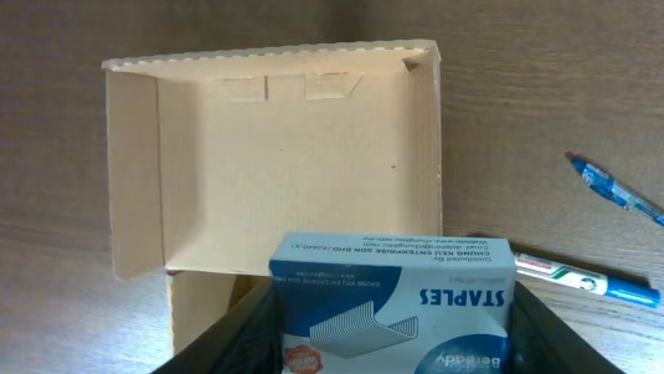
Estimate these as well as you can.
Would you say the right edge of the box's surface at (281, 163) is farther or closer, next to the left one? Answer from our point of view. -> closer
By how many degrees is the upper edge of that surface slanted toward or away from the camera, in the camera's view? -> 6 deg toward
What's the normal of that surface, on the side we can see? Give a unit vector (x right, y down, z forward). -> [-0.34, 0.15, -0.93]
